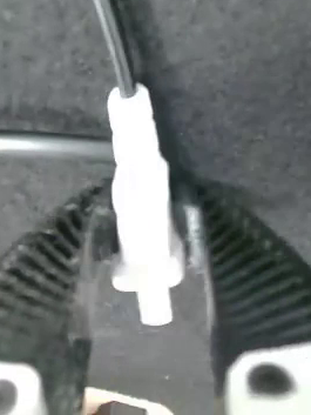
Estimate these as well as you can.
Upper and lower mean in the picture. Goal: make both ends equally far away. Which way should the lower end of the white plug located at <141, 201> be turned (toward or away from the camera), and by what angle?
turn it toward the camera by 40°
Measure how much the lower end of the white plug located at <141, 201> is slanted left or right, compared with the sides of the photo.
right by 4°
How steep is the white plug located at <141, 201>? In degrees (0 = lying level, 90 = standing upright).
7°
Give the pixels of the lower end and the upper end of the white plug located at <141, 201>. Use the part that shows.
<149, 326> and <132, 84>
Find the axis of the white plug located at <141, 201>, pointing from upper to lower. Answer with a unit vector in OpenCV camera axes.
(0.05, 0.78, 0.62)
